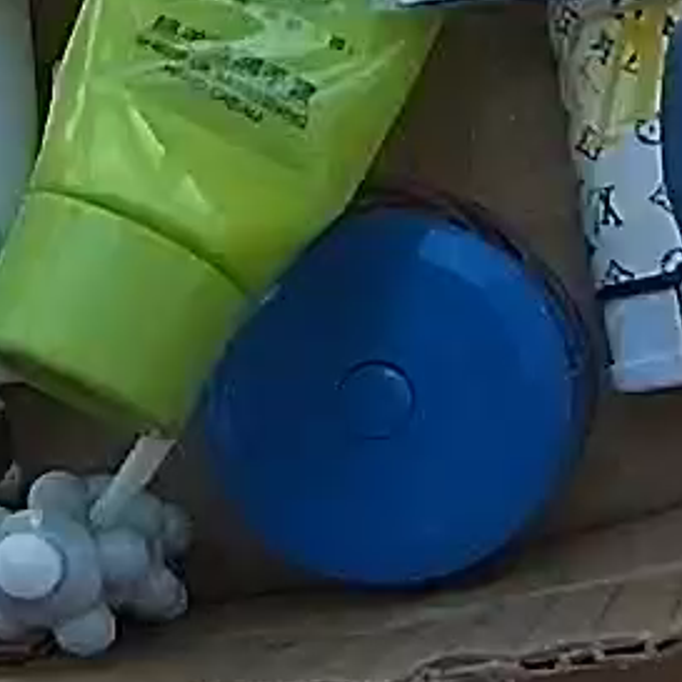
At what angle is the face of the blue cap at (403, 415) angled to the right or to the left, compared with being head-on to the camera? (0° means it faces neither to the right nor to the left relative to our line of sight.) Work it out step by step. Normal (right, down, forward): x=-0.12, y=0.15, z=-0.98
Result: 5° left
